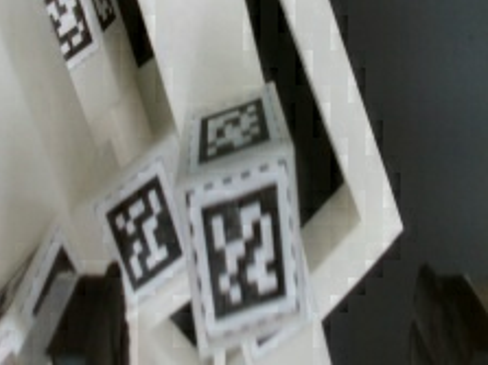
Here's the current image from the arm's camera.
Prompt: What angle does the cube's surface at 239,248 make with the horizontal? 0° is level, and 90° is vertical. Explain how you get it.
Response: Normal (right, down, forward): [0.05, 0.41, -0.91]
Up: [0.08, 0.42, -0.91]
Result: 2 degrees

